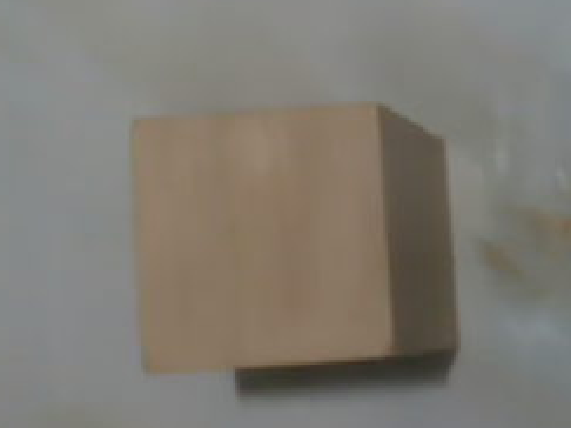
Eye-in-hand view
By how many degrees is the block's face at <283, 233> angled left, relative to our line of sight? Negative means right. 23
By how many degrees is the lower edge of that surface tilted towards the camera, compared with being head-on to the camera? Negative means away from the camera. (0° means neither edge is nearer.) 5
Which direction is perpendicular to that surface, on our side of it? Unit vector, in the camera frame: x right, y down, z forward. x=-0.38, y=-0.10, z=-0.92
